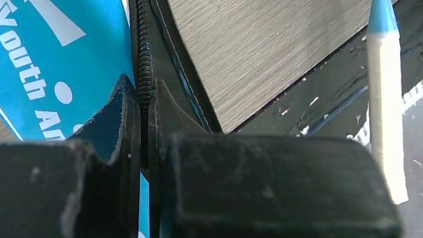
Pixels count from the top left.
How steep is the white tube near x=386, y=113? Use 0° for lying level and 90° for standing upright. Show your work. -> Ends: upper x=380, y=32; lower x=393, y=202
Axis, lower to upper (right, down, forward): [-0.14, -0.90, -0.41]
Up: [0.45, 0.36, -0.82]
Result: 3°.
